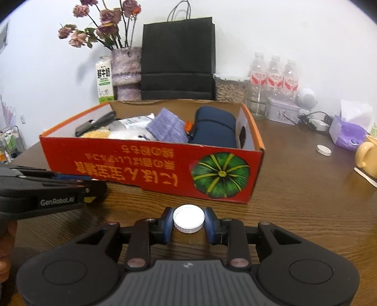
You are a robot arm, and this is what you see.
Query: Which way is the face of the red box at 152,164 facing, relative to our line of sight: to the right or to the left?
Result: Left.
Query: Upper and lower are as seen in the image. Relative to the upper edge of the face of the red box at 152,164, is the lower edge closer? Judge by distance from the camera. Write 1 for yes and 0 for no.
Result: 0
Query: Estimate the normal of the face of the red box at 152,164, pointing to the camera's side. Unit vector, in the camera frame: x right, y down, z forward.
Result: [-0.19, 0.50, -0.85]
